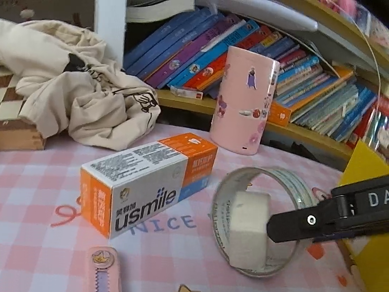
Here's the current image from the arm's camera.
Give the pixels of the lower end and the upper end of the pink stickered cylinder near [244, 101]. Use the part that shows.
[232, 151] and [254, 52]
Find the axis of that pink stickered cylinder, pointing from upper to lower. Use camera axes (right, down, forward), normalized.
(-0.21, 0.90, 0.37)
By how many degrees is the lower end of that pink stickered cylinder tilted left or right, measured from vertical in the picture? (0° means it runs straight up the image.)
13° left
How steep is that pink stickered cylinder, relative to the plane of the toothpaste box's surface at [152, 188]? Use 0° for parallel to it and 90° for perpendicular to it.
0°
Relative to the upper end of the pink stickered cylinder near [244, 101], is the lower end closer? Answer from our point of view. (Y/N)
N
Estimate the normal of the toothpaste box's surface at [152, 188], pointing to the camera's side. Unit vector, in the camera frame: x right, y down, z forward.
(0.79, 0.39, -0.47)
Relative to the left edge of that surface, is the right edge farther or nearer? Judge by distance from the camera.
farther
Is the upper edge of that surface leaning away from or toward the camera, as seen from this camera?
toward
